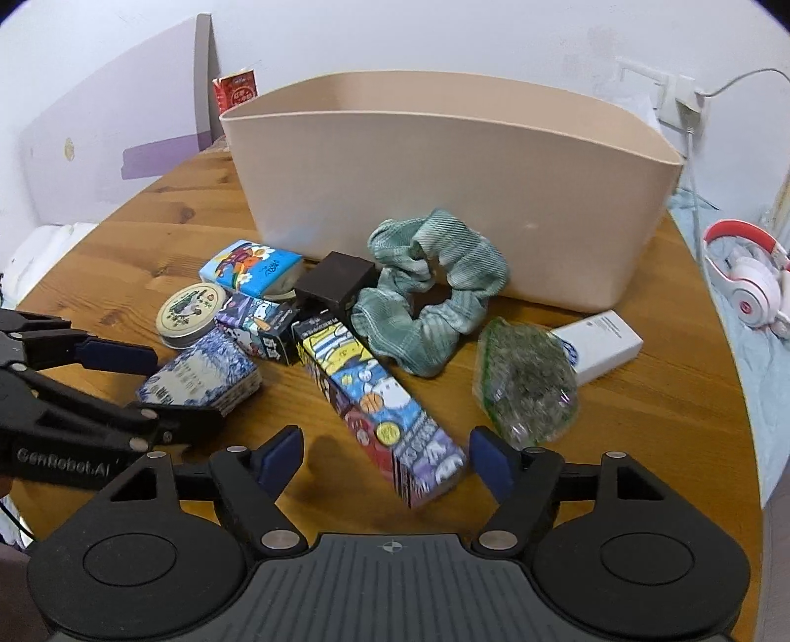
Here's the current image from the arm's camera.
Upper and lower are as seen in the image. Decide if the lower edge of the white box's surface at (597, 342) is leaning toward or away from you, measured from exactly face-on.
toward
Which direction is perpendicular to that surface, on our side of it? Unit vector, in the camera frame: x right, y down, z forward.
[-0.06, -0.70, -0.71]
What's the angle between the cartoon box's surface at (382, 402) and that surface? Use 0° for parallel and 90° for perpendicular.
2°
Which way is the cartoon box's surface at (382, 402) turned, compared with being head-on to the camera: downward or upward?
up
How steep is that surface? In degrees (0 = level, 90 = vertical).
1°
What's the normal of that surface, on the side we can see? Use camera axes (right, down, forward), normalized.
[-0.02, -0.71, -0.70]
